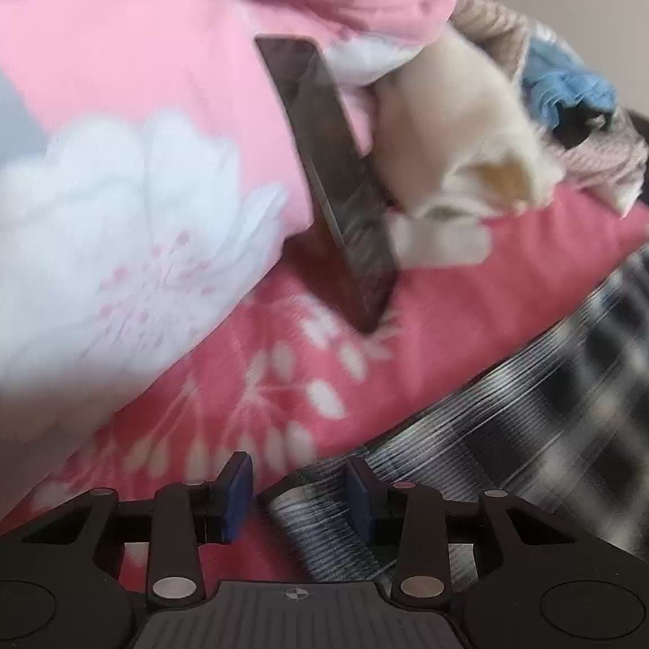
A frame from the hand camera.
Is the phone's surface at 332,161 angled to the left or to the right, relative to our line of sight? Right.
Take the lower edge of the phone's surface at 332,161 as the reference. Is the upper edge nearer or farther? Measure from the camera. Farther.
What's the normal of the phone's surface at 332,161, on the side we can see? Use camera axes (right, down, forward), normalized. (0.88, -0.08, -0.48)
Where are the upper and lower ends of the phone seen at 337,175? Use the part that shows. 282,28 and 382,329
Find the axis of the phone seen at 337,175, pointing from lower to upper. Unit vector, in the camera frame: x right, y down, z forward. (-0.29, -0.87, -0.41)
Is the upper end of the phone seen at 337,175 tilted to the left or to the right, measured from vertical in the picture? Left.
